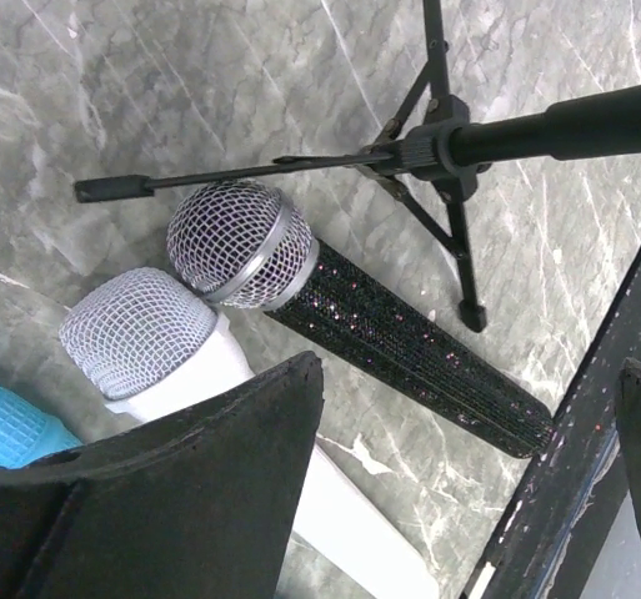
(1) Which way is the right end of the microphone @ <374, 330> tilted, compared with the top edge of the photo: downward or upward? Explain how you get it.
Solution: Ends: right <547, 442>; left <181, 204>
Result: down
